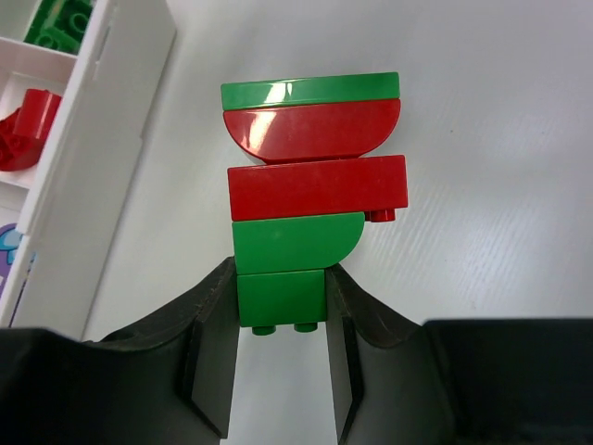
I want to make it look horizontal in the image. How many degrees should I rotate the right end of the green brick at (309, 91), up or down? Turn it down by 4°.
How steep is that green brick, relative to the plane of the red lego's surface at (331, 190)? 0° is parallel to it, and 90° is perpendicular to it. 1°.
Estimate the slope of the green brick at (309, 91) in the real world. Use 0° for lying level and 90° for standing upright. 4°.
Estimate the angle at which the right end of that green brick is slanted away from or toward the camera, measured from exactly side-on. Away by 4°.
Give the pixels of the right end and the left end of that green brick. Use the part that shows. (399, 85) and (221, 98)
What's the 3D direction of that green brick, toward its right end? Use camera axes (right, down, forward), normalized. x=1.00, y=-0.08, z=0.01
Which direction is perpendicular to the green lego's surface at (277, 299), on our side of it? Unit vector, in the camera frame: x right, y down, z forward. x=0.02, y=0.06, z=-1.00
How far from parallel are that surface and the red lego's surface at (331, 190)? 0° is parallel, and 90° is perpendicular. 1°.
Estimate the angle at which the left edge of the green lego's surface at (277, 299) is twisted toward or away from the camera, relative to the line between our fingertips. Toward by 2°.
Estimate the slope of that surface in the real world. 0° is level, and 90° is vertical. 10°.
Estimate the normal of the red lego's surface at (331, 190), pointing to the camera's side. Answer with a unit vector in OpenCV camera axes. x=0.03, y=0.07, z=-1.00
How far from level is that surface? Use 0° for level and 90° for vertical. 11°.
